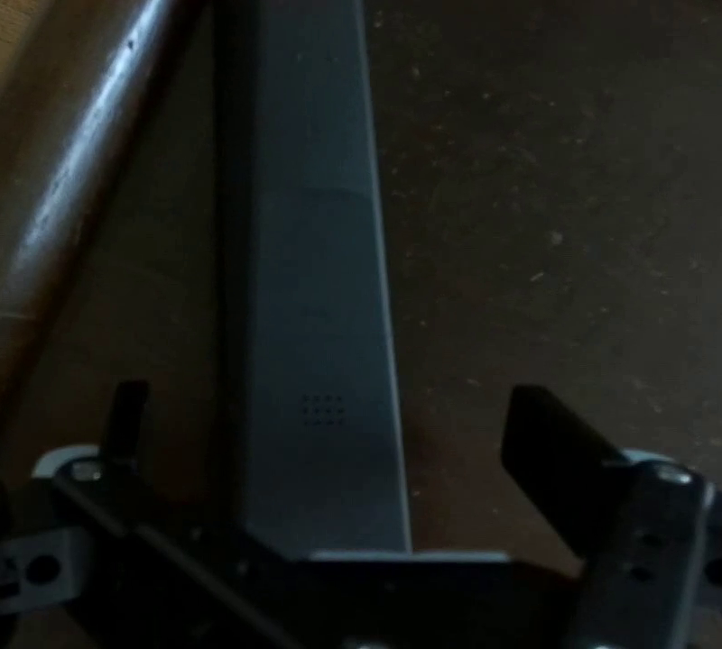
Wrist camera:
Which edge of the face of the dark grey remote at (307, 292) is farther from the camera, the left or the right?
Right
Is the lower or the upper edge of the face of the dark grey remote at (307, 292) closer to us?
Lower
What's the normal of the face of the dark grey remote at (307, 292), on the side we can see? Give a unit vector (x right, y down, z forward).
x=0.31, y=-0.18, z=-0.93
